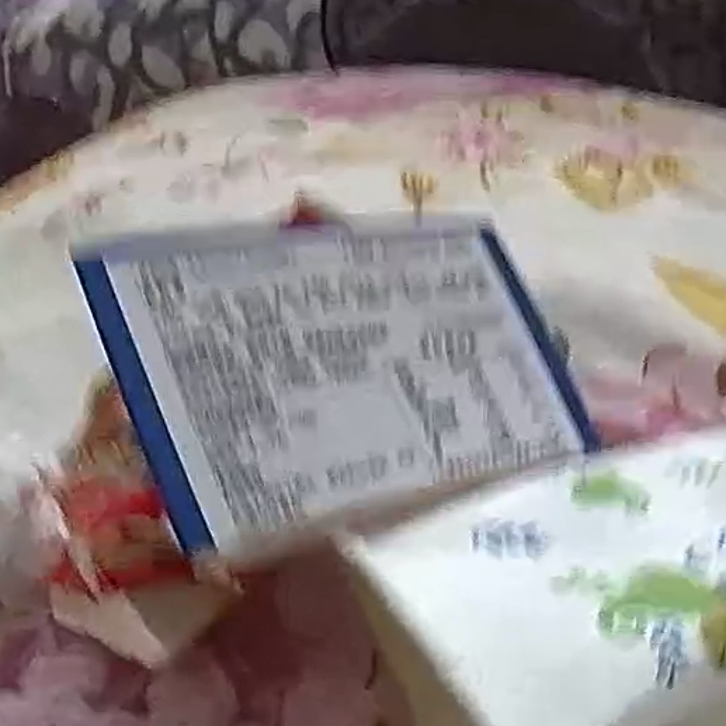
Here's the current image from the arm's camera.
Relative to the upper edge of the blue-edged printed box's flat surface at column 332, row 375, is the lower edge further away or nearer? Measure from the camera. Nearer
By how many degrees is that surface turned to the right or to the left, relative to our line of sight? 29 degrees to the right
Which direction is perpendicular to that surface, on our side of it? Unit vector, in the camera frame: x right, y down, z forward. x=0.45, y=-0.49, z=-0.75
